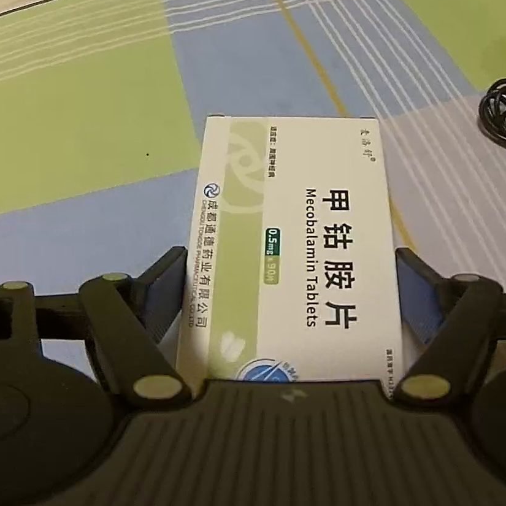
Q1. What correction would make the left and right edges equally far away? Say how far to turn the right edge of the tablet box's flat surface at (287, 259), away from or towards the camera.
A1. 0 degrees

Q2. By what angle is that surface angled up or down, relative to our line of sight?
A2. 21 degrees up

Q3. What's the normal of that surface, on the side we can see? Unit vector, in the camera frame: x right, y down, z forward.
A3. x=-0.06, y=-0.37, z=-0.93

